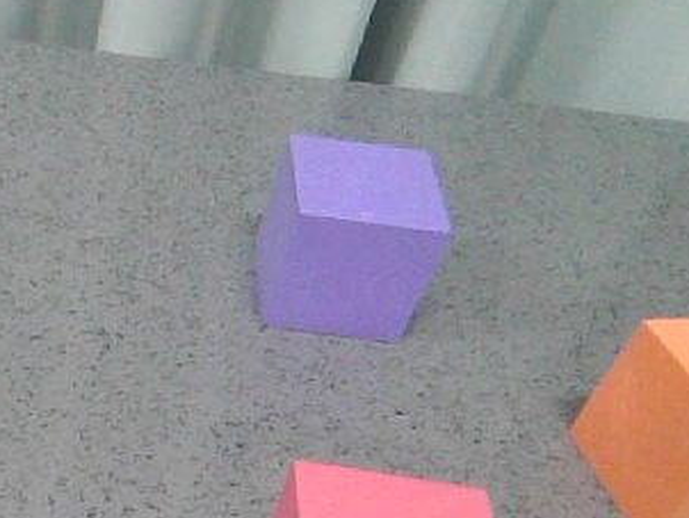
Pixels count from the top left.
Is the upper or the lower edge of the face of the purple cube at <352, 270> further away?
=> Lower
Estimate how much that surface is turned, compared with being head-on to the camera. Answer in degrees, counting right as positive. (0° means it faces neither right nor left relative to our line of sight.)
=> 8
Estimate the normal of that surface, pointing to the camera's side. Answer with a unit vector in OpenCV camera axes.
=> (0.11, 0.61, -0.79)
